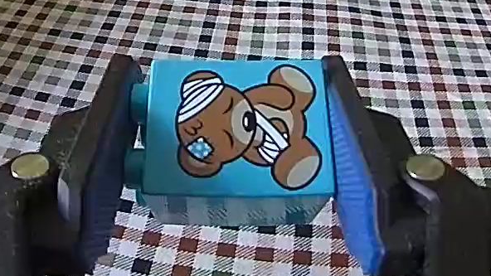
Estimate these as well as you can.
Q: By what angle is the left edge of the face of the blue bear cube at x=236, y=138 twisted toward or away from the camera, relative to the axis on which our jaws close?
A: 0 degrees
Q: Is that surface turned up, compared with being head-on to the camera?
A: Yep
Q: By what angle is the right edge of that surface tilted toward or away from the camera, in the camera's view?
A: Away from the camera by 1 degree
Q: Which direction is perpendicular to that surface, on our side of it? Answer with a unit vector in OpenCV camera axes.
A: (0.03, -0.36, -0.93)
